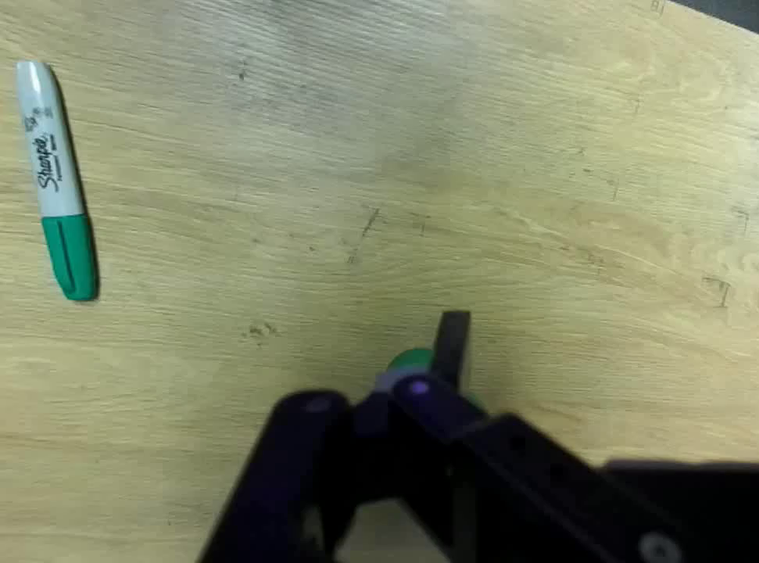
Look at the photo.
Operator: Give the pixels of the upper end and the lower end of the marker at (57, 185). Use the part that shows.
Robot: (30, 61) and (82, 300)
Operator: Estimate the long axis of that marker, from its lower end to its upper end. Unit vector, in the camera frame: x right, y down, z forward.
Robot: x=-0.09, y=-0.97, z=-0.21
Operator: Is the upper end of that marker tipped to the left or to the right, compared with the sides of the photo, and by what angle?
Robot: Left by 12 degrees.
